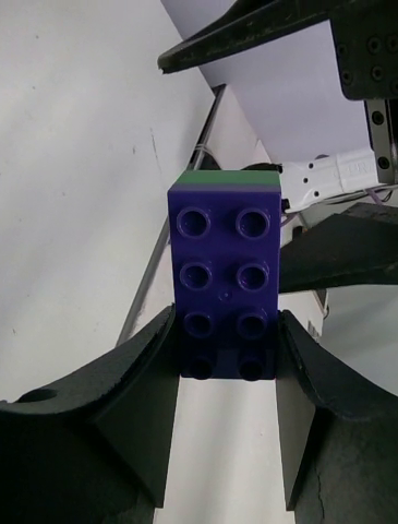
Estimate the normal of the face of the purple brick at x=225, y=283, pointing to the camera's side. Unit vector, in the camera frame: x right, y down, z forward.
x=-0.11, y=0.36, z=-0.93
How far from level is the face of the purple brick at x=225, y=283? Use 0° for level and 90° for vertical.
69 degrees
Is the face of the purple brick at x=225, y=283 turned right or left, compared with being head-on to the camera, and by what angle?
3 degrees left
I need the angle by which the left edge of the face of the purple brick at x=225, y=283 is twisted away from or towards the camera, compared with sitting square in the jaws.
0 degrees
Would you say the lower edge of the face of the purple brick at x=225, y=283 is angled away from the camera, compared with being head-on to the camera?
Yes
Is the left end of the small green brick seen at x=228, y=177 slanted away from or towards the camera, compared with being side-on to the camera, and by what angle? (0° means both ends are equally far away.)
6 degrees away
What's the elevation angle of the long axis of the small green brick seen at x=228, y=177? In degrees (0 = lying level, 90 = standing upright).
65 degrees
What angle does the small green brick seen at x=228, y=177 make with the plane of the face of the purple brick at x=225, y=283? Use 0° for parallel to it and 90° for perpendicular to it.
3 degrees
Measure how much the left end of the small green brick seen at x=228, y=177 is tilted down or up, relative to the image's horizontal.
1 degree up
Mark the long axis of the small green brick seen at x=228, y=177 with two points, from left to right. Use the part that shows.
x=175, y=176 and x=279, y=178
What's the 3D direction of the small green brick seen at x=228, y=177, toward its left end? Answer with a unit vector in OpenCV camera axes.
x=-0.99, y=-0.03, z=0.16
